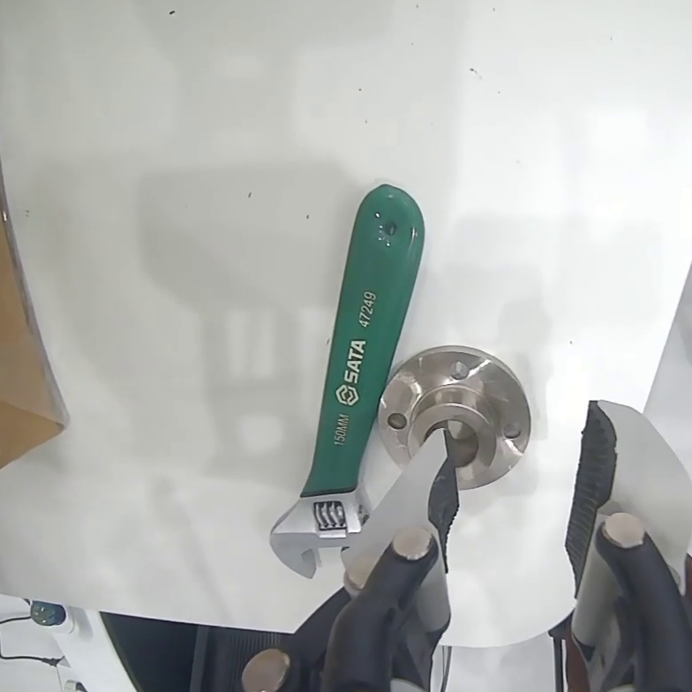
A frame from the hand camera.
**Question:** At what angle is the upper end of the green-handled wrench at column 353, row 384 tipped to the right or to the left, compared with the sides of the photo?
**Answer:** 11° to the right

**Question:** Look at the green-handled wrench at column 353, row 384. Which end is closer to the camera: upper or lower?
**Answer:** the upper end

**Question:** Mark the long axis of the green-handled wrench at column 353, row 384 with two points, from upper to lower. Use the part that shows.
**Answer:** column 394, row 187 and column 318, row 577

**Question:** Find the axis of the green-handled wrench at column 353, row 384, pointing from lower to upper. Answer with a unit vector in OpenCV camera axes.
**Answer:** x=0.19, y=-0.94, z=-0.29

